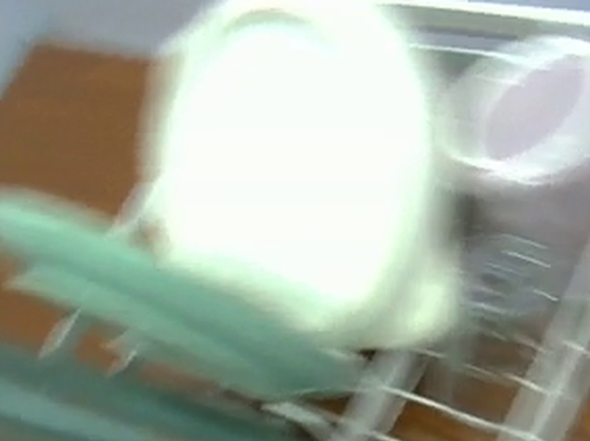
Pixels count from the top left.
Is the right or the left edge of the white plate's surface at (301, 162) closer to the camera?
The right edge
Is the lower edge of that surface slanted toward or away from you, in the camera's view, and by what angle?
1 degree away from me
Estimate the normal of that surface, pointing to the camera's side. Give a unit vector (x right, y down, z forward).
[-0.64, 0.06, -0.77]
